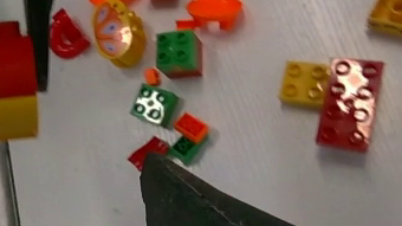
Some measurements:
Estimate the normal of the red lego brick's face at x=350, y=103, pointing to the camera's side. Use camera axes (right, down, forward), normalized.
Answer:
[-0.29, -0.22, -0.93]
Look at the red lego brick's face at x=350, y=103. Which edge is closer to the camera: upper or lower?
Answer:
lower
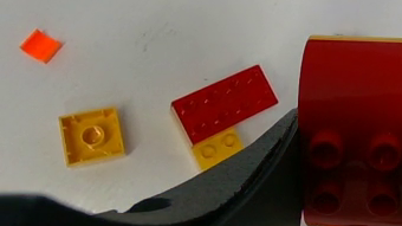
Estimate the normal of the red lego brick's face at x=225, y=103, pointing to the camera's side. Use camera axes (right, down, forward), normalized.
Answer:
[0.12, -0.12, -0.99]
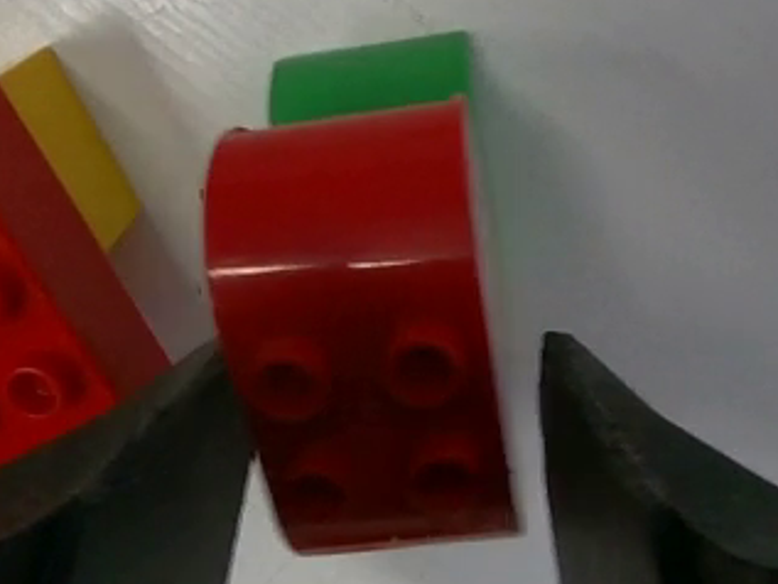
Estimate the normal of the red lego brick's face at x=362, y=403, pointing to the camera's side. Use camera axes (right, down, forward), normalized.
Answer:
[-0.04, 0.52, -0.85]
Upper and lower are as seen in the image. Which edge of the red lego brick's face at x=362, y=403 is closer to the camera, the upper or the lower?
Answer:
upper
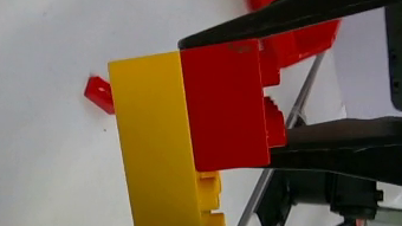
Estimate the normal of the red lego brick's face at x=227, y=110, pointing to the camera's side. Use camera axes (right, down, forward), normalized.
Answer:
[-0.05, 0.10, -0.99]
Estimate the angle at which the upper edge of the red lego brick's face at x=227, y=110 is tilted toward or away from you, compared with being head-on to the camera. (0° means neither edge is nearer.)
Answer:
5 deg toward
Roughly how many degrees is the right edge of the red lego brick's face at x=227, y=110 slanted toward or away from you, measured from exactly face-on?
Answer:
0 deg
